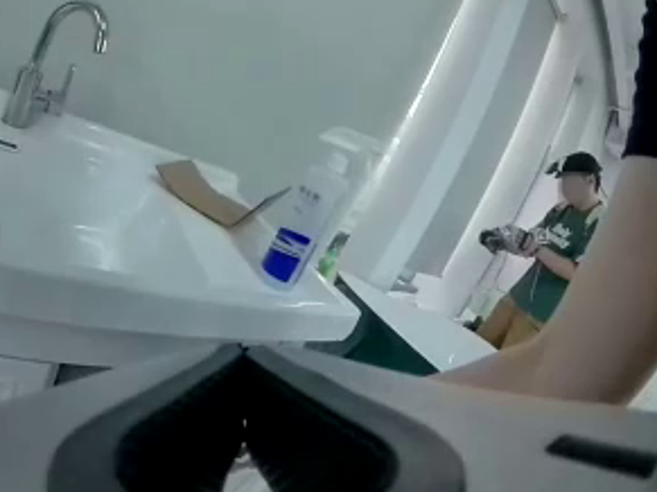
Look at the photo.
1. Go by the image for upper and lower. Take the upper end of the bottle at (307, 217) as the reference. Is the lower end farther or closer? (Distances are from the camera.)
farther
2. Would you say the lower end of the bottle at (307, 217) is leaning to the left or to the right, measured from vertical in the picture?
to the left
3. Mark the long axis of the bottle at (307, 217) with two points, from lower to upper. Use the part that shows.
(273, 281) and (341, 151)
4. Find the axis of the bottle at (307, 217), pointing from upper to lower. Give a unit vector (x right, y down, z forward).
x=-0.48, y=0.86, z=0.19
